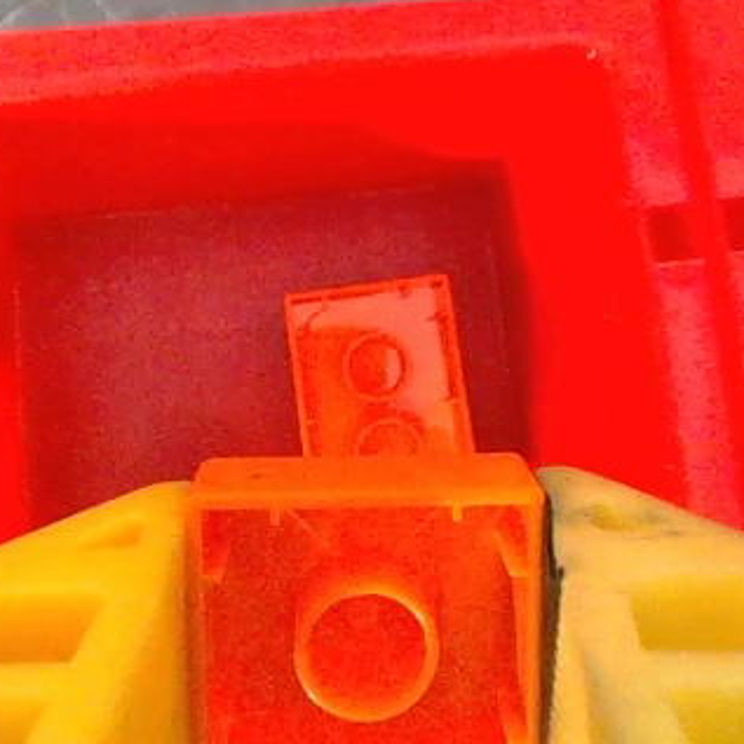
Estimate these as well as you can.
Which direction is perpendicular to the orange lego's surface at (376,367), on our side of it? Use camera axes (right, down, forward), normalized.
(0.04, 0.00, -1.00)
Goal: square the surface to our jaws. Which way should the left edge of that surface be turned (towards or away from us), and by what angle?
Turn it 4° away from us.
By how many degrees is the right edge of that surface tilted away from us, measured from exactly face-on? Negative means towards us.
3
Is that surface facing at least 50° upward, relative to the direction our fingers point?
No.
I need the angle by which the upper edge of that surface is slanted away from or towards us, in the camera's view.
1° away.
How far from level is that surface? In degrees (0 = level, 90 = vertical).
2°.
